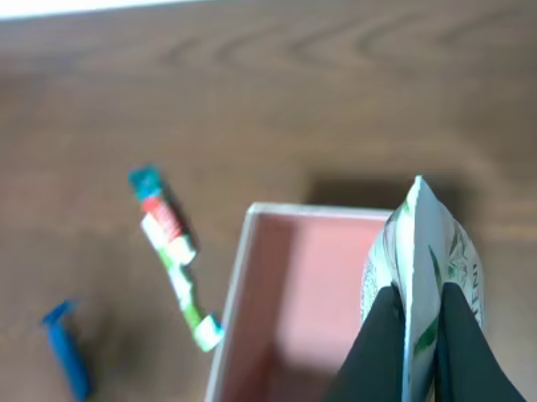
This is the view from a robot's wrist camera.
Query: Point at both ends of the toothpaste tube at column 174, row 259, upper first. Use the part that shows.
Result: column 143, row 168 and column 206, row 351
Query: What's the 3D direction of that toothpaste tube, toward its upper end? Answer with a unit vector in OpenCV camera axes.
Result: [-0.37, -0.86, 0.36]
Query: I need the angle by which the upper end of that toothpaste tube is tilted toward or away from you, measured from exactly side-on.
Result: away by 19°
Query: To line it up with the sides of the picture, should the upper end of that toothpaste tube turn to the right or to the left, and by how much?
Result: turn it right by 19°
